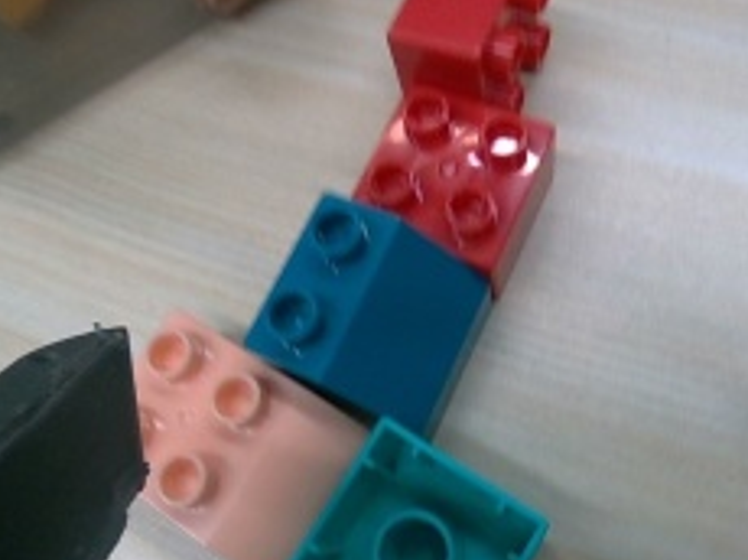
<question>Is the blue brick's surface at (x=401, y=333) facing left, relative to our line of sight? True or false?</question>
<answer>False.</answer>
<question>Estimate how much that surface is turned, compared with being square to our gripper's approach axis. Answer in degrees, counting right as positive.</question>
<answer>31</answer>
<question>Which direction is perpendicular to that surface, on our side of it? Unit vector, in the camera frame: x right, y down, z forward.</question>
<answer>[0.46, 0.01, -0.89]</answer>
